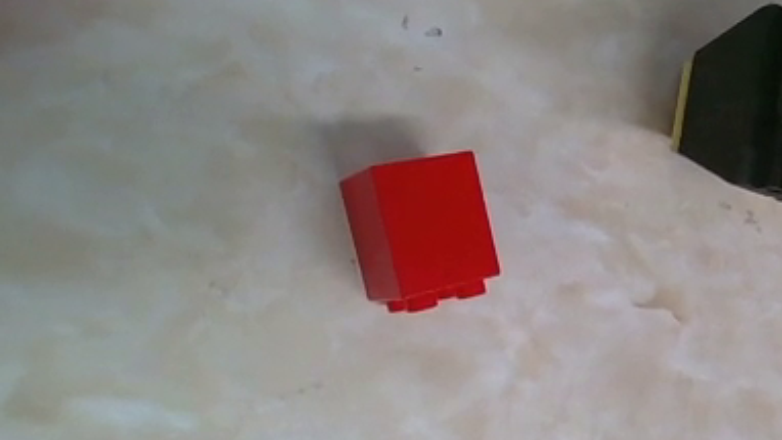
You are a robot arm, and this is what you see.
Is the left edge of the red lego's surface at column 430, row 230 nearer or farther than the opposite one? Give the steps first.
Normal (right, down, forward): [0.27, -0.07, -0.96]
Result: Nearer
